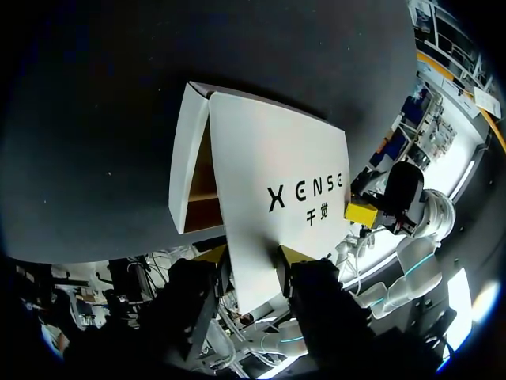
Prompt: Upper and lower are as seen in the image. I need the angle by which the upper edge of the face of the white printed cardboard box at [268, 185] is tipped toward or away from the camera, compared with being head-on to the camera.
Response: toward the camera by 3°

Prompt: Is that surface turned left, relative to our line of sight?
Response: no

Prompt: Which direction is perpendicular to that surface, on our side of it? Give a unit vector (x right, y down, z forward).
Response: x=0.65, y=0.05, z=-0.76

